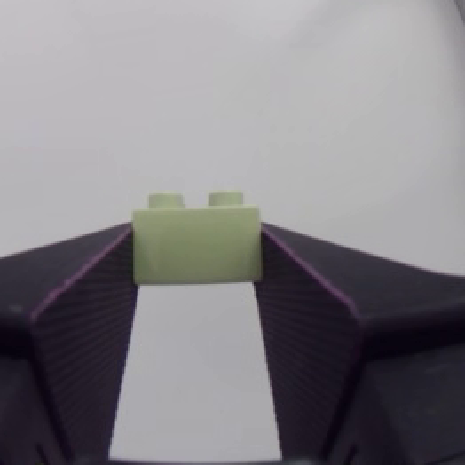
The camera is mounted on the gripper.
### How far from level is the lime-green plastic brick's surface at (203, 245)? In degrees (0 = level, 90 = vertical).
17 degrees.

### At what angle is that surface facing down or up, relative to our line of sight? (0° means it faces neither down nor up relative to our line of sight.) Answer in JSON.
{"direction": "down", "degrees": 12}

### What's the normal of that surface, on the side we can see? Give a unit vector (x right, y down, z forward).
[0.01, 0.17, -0.99]

